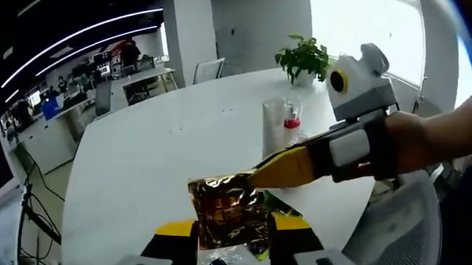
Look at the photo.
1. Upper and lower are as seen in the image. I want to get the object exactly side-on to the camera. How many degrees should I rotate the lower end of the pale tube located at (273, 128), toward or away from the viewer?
Turn it toward the viewer by 24°.
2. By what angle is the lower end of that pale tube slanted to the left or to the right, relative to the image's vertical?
To the left by 5°.
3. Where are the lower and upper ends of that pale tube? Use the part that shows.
(269, 160) and (275, 97)
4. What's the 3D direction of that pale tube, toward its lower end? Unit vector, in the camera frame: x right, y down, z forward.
[0.00, 0.91, 0.42]
